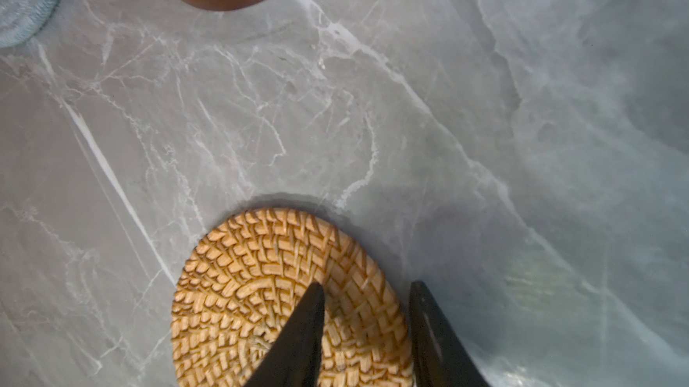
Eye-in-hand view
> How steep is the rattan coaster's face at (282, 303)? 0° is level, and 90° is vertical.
1 degree
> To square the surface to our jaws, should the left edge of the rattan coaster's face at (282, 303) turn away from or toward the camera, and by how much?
turn it toward the camera by 13 degrees
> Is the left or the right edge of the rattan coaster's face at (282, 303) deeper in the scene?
the left edge
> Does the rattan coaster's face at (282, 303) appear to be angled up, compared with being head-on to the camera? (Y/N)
N
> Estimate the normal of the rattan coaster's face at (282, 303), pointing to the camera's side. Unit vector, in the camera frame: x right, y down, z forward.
x=-0.31, y=0.14, z=-0.94
